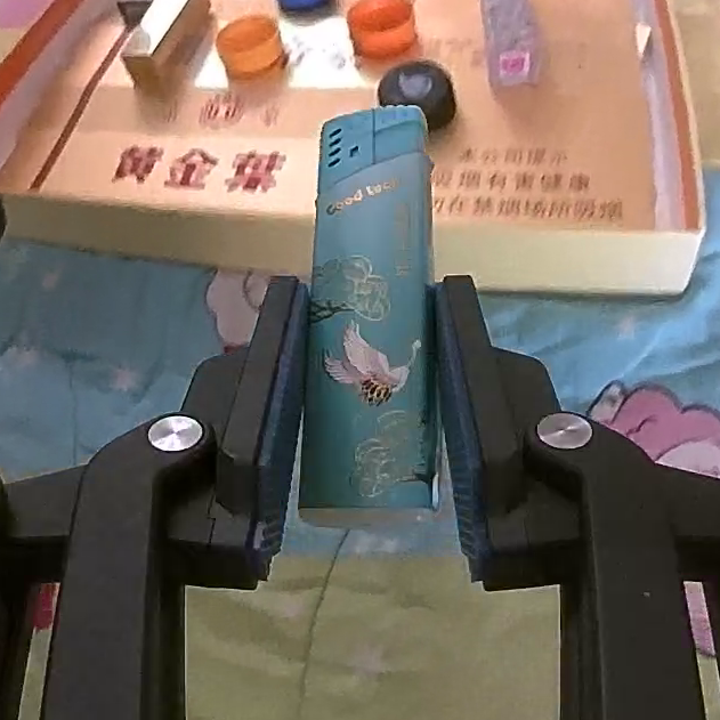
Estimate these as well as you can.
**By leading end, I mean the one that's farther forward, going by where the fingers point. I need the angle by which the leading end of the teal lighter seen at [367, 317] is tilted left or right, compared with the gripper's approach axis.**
1 degree right

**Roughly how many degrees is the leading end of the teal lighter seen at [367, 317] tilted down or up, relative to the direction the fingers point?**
37 degrees up

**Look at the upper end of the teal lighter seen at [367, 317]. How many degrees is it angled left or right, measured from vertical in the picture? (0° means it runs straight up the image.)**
1 degree right

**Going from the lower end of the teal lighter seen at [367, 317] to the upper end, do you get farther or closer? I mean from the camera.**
farther

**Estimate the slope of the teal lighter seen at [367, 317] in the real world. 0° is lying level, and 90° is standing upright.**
9 degrees

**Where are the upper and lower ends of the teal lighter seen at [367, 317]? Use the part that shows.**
[372, 104] and [363, 527]

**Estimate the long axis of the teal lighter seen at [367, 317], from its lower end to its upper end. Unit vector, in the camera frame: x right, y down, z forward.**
x=0.02, y=-0.95, z=0.32

